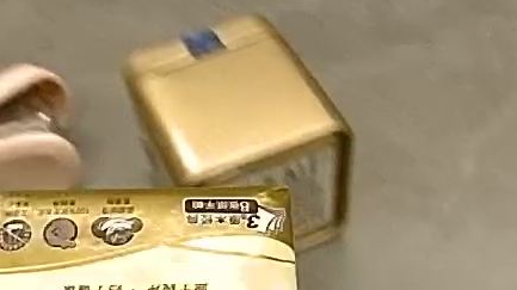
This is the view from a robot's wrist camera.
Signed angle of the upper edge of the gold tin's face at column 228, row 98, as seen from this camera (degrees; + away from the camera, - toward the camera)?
45

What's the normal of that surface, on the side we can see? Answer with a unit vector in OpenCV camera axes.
[-0.06, -0.65, -0.75]

